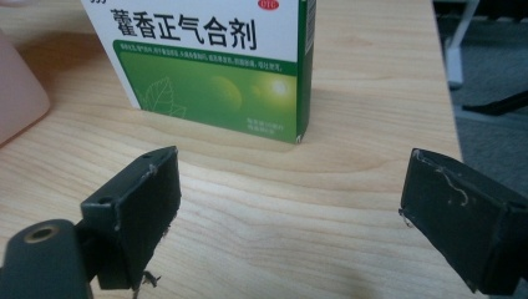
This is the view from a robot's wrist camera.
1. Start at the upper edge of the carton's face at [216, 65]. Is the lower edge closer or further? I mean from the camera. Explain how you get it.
Normal (right, down, forward): x=-0.38, y=0.66, z=-0.65
Result: further
